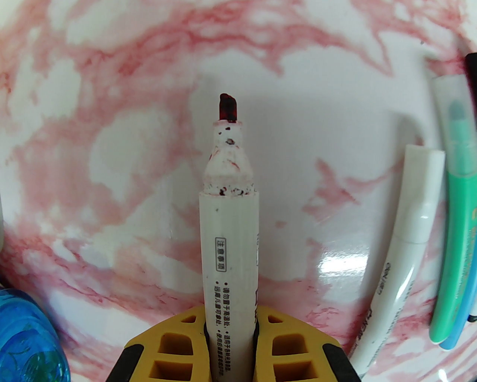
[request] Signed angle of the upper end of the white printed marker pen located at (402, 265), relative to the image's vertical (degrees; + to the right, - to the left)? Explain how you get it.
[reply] Ends: upper (426, 147); lower (350, 373)
Result: 19
